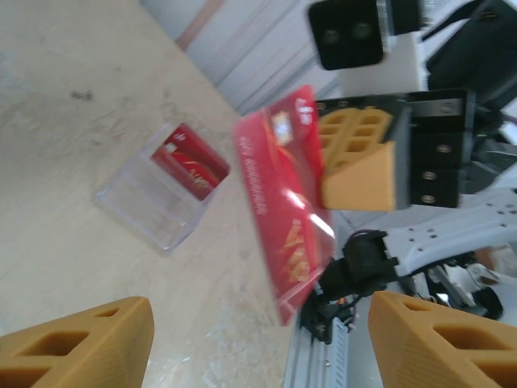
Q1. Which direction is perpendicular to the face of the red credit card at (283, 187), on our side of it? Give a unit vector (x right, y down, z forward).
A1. x=0.74, y=0.09, z=-0.67

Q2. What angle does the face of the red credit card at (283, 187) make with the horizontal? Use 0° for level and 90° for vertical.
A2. 35 degrees.

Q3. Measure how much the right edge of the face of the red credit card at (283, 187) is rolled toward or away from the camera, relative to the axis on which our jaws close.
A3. Away from the camera by 47 degrees.

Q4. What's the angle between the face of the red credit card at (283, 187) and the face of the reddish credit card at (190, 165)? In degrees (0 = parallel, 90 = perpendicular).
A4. 40 degrees.

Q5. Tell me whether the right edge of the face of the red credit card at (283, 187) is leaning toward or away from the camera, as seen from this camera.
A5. Away from the camera.

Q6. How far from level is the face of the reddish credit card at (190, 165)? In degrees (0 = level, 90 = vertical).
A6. 66 degrees.

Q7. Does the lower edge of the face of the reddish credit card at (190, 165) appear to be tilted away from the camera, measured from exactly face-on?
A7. Yes.

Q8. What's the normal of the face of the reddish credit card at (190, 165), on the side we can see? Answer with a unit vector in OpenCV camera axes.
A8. x=0.15, y=0.36, z=-0.92

